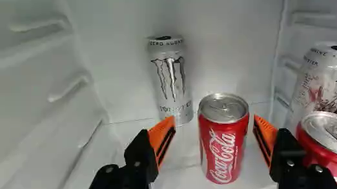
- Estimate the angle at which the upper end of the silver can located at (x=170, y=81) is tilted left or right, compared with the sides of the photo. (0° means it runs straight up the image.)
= 9 degrees left
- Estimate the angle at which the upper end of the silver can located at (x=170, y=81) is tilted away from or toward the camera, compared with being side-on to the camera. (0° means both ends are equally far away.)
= 28 degrees toward the camera
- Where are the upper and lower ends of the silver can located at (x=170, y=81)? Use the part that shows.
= (x=163, y=35) and (x=177, y=125)
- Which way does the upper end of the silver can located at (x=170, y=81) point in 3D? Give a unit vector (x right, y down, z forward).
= (-0.15, -0.86, -0.50)
